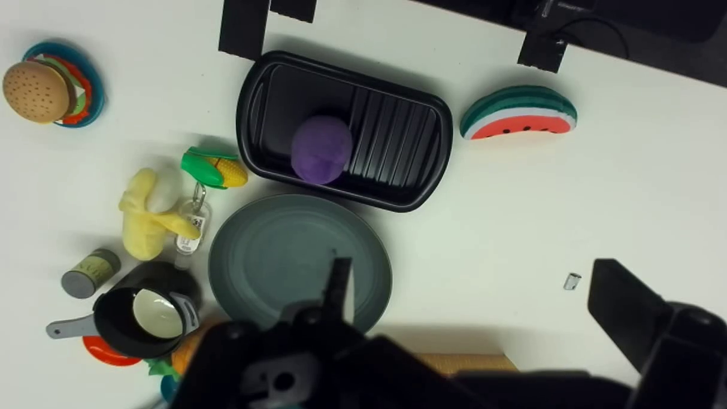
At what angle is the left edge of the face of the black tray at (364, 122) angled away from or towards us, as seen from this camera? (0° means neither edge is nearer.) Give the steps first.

Normal (right, down, forward): [-0.11, 0.40, -0.91]
Result: 6 degrees away from us

